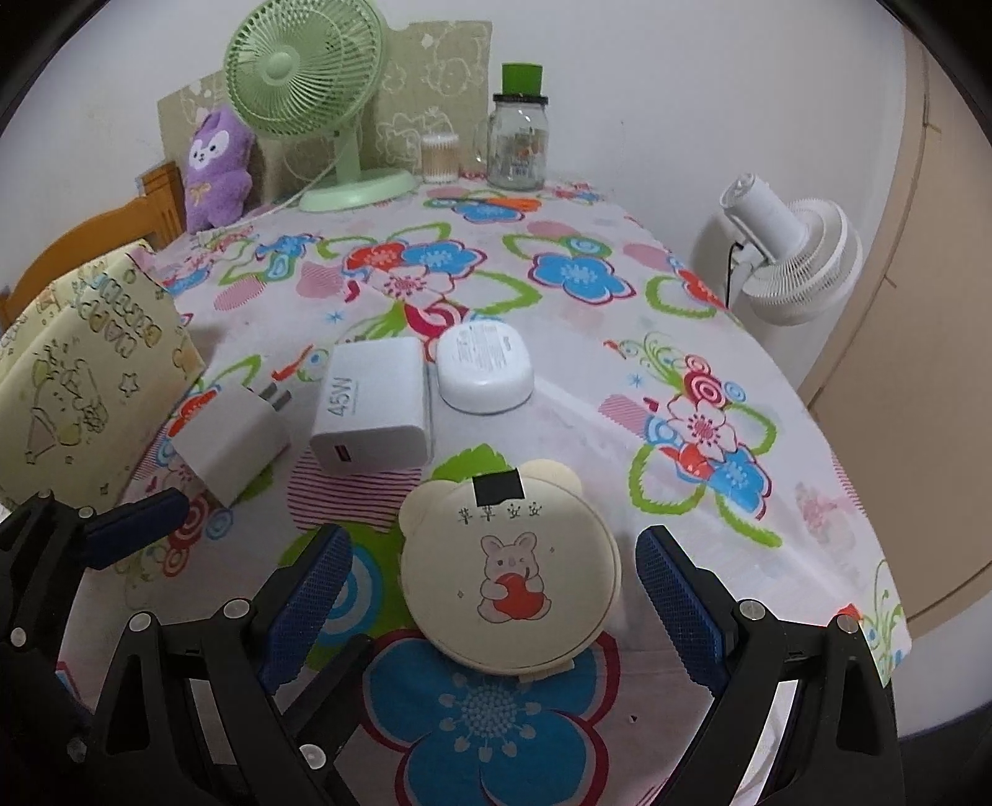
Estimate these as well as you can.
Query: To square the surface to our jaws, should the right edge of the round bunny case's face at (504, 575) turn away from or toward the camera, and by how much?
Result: 0 degrees.
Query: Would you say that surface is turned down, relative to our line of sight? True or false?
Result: False.
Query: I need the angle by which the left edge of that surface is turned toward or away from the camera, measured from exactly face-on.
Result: Toward by 2 degrees.
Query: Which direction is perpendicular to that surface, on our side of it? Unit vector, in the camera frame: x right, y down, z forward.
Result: [0.01, -0.68, -0.73]
